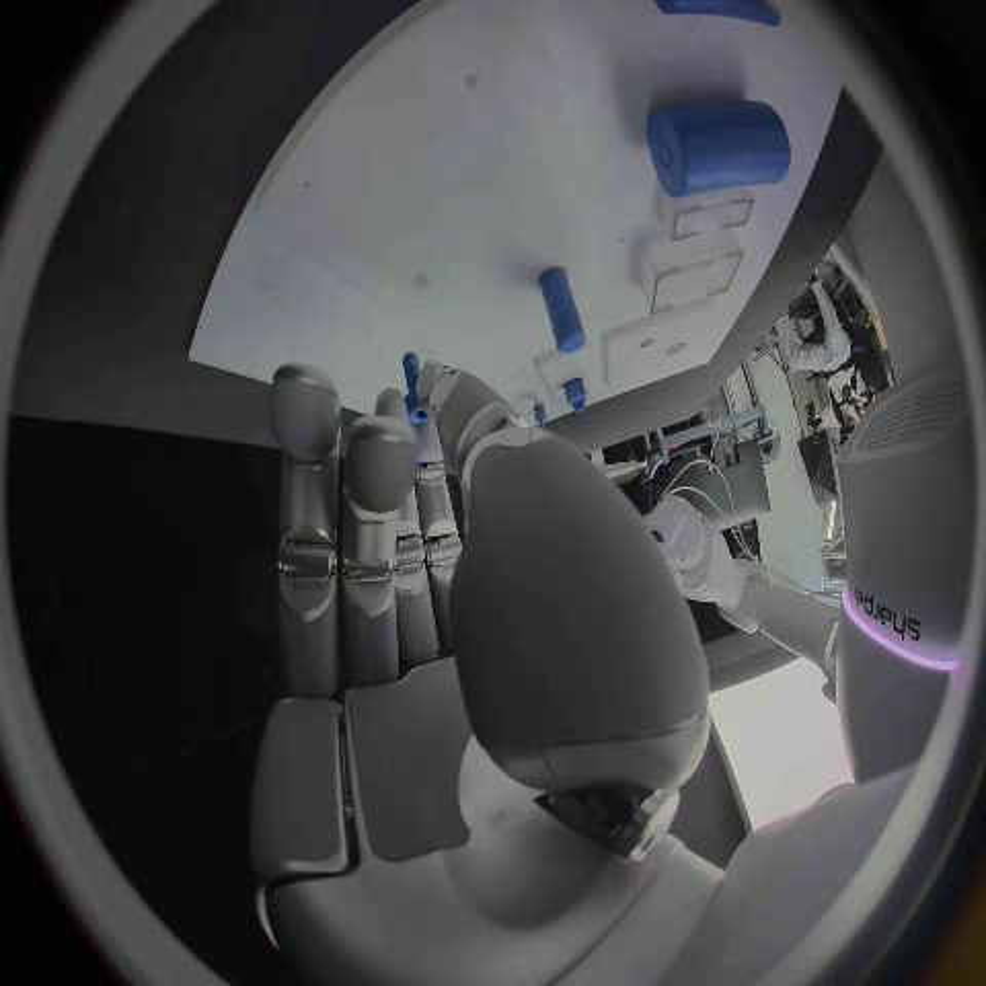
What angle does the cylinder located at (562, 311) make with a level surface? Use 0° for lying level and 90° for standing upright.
89 degrees.
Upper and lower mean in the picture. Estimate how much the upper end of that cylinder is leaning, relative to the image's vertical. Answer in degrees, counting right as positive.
-18
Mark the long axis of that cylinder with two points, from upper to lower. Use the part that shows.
(549, 270) and (574, 351)
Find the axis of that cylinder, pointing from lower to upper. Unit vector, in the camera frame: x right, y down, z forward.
[-0.24, -0.97, 0.07]
